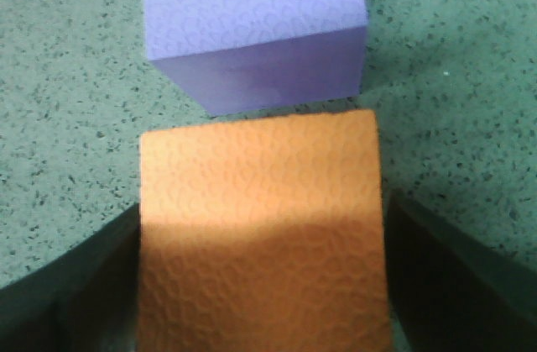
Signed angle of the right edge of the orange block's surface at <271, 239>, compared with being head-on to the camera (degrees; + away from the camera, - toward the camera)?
-2
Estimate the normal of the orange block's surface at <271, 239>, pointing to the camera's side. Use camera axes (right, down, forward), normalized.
[-0.03, -0.07, -1.00]
